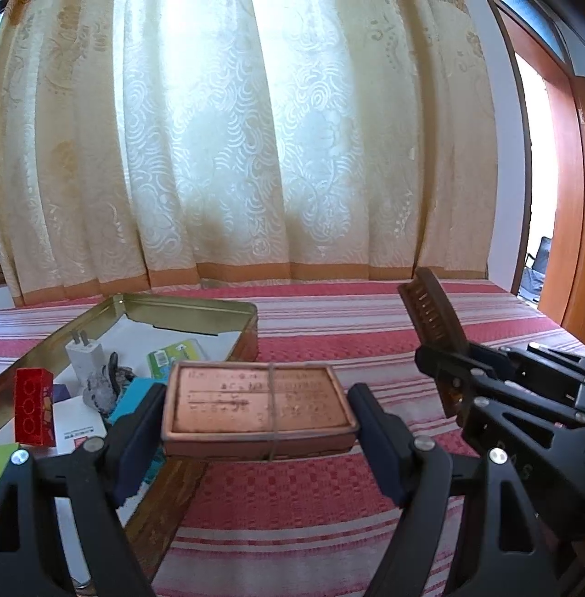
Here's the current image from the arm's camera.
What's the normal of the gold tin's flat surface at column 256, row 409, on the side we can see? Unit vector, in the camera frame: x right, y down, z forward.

x=0.16, y=-0.86, z=-0.49

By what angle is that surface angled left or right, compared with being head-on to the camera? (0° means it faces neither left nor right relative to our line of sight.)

right by 7°

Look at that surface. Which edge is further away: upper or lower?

upper

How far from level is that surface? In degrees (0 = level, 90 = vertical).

9°

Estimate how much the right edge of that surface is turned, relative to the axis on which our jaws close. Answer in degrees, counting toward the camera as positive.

-5

